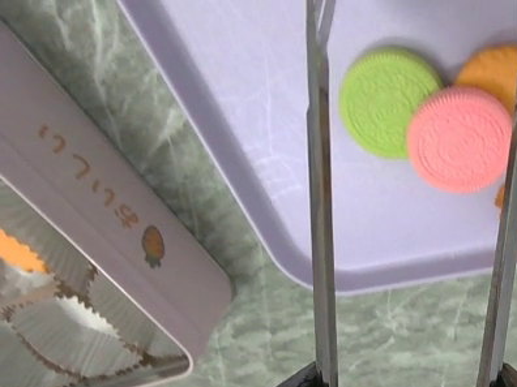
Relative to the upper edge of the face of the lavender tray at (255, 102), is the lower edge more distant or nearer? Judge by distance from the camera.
More distant
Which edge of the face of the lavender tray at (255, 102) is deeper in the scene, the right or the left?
Left
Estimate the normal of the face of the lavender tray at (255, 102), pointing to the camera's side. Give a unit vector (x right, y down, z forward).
x=-0.32, y=0.52, z=-0.79
